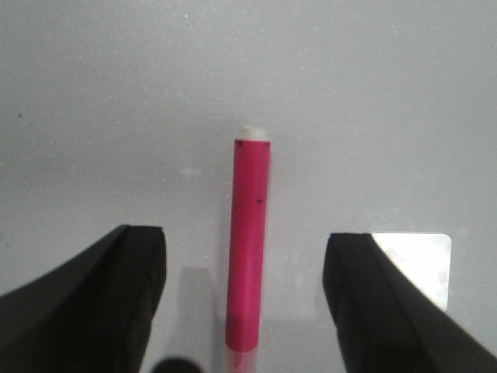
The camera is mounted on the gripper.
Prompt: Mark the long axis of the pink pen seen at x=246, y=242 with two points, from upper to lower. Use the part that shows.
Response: x=253, y=127 and x=238, y=372

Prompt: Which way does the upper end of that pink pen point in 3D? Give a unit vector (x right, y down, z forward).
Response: [0.06, -0.99, -0.15]

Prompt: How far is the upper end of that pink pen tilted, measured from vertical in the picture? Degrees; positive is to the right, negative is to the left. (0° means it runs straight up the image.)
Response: 3

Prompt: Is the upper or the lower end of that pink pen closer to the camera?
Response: The upper end

